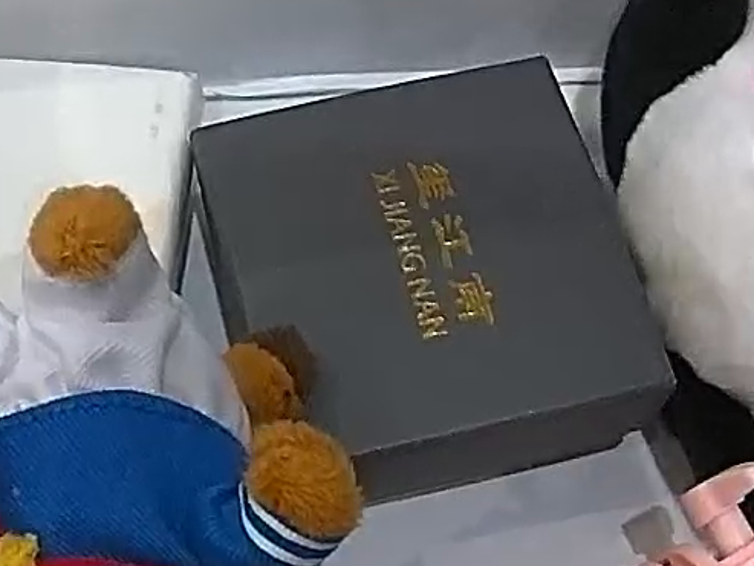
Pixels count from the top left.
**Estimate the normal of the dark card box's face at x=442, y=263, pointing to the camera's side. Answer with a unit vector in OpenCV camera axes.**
x=0.10, y=-0.42, z=-0.90

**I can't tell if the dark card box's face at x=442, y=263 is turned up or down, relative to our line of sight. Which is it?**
up

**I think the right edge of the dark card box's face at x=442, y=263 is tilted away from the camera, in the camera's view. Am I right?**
yes

